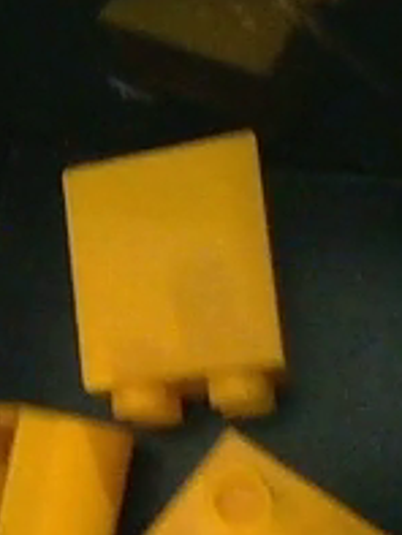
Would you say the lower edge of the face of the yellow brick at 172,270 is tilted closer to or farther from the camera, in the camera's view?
closer to the camera
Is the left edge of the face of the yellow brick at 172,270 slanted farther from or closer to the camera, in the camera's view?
farther from the camera
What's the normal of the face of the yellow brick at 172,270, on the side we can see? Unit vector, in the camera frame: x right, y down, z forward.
[-0.12, -0.23, -0.97]
